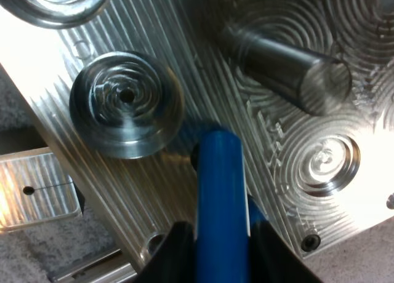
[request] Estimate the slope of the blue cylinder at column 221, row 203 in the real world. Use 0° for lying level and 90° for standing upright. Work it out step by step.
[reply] Ends: lower column 223, row 282; upper column 219, row 130
Axis, upper to lower (right, down, forward): (-0.03, 0.60, -0.80)
Up: (0.21, 0.39, -0.90)
Result: 71°
